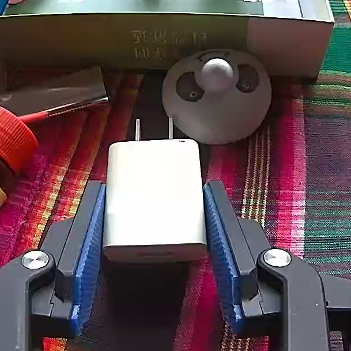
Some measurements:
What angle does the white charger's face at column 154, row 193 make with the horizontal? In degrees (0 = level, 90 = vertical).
4°
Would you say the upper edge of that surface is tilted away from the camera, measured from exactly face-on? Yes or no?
Yes
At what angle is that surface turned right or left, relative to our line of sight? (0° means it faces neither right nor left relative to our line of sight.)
4° left
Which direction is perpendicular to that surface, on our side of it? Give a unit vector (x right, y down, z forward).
x=-0.02, y=-0.50, z=-0.86
